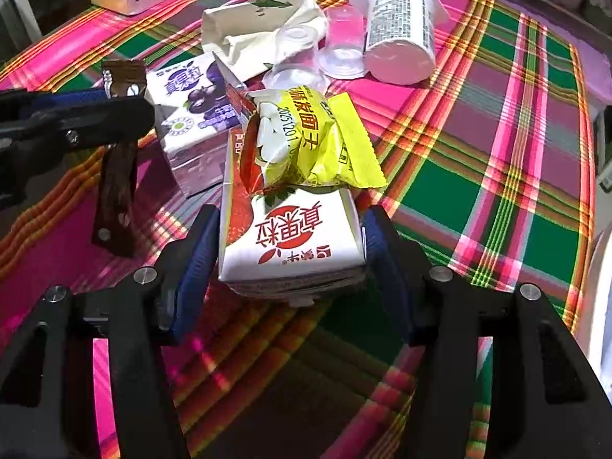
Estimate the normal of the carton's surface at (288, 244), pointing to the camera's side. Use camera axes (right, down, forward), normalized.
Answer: [-0.14, -0.39, -0.91]
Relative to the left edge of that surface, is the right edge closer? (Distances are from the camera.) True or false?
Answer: True
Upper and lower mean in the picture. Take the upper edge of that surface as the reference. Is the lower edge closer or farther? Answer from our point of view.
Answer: Closer
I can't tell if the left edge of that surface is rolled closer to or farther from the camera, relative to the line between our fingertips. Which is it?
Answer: Farther
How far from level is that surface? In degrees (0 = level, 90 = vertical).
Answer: 8°
